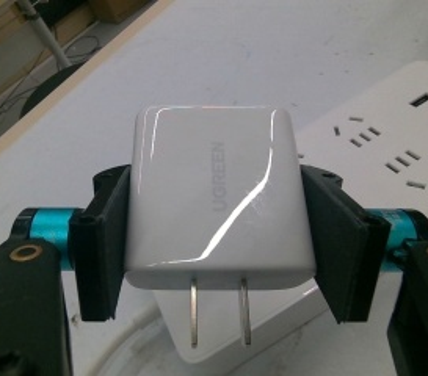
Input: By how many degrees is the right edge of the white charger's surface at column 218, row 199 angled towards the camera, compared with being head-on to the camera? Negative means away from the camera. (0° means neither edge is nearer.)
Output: -6
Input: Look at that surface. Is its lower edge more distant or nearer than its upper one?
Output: nearer
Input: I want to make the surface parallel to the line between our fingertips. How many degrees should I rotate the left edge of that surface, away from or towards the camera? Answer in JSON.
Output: {"turn": "none", "degrees": 0}
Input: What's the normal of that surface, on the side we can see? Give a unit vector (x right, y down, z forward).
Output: (0.07, -0.44, -0.89)
